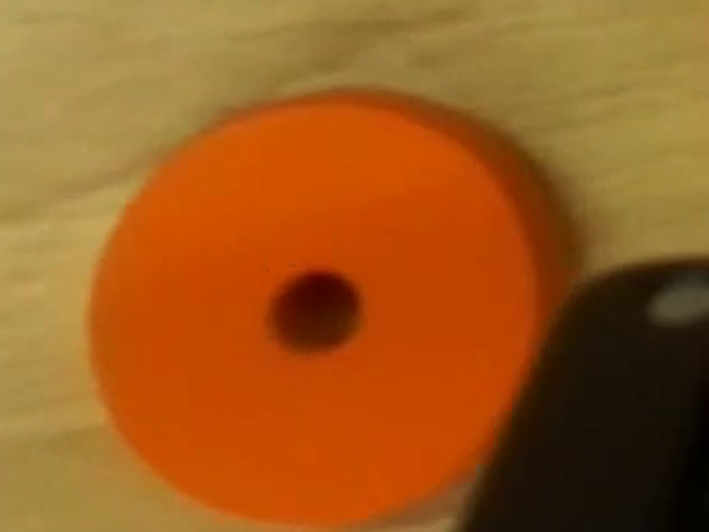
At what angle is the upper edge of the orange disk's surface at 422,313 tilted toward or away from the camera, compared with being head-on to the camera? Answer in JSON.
{"direction": "toward", "degrees": 8}
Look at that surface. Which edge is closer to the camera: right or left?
the right edge
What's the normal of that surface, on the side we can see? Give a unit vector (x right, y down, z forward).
(-0.28, 0.10, -0.95)
